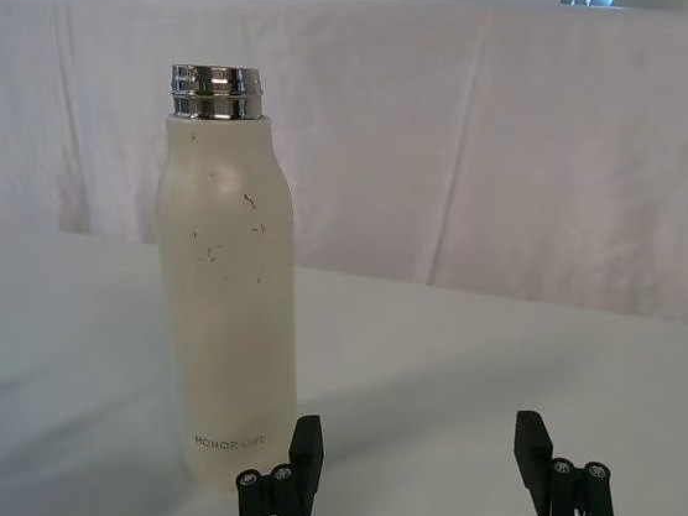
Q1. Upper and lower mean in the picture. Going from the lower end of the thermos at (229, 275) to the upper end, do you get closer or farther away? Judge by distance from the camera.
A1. Closer.

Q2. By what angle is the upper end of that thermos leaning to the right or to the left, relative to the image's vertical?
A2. Left by 3 deg.

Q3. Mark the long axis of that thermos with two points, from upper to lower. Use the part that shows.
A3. (217, 65) and (242, 484)

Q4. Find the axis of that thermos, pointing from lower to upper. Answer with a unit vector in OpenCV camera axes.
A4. x=0.01, y=-0.97, z=-0.26

